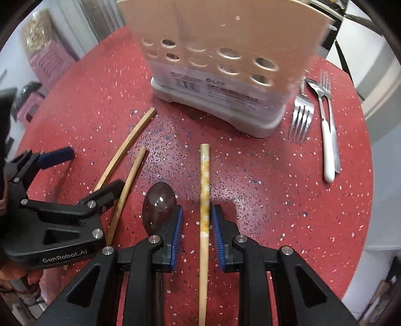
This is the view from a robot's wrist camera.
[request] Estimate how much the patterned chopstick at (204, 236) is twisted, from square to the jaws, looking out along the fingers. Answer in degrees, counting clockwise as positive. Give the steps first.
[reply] Ends: upper (204, 143); lower (201, 325)
Axis, lower to upper (right, down, forward): (0.01, -0.93, 0.36)
Fingers: (-0.03, -0.20, 0.98)
Result: 1
